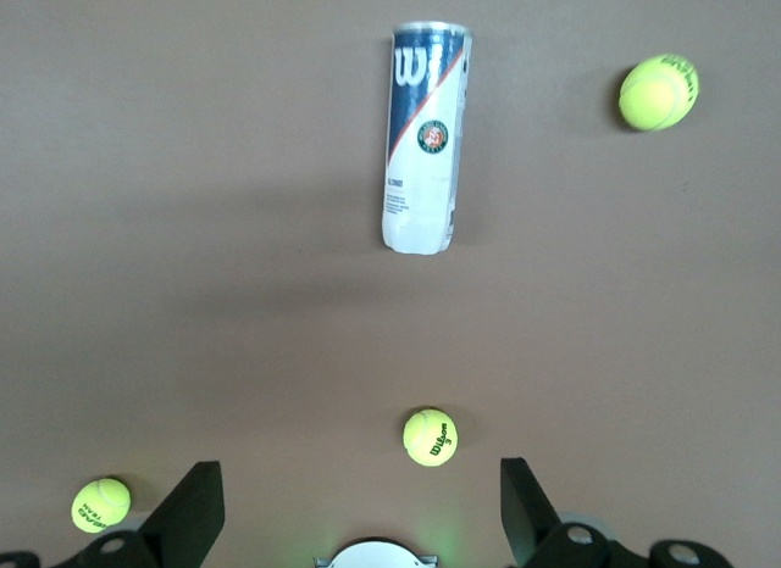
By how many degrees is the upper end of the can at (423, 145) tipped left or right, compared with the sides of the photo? 4 degrees right
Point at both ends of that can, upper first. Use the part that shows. (431, 21) and (417, 254)
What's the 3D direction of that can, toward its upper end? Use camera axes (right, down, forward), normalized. x=0.04, y=-0.95, z=-0.29
